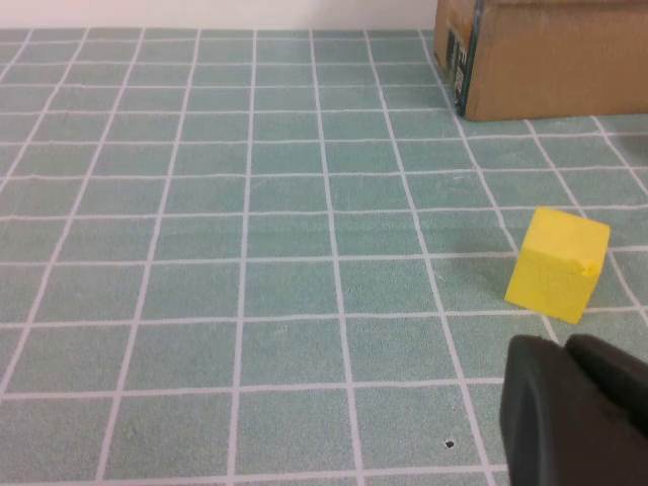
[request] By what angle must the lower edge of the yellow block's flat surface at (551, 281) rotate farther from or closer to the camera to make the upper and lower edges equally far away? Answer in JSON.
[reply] {"turn": "closer", "degrees": 37}
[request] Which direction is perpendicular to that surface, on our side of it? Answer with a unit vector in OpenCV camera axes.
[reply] x=-0.45, y=0.54, z=-0.71
